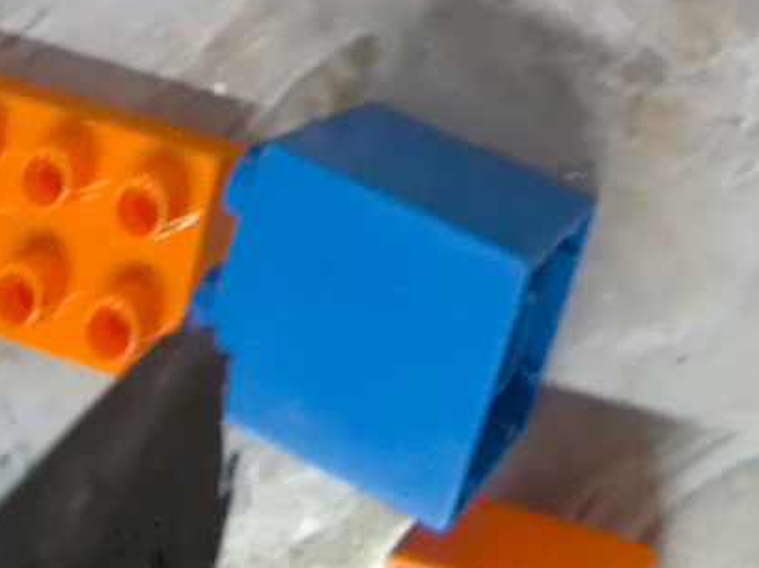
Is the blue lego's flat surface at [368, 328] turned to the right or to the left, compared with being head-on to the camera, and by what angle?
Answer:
24 degrees left
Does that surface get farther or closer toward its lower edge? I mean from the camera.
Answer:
farther
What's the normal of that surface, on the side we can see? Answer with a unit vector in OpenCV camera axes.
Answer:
(-0.39, 0.26, -0.88)
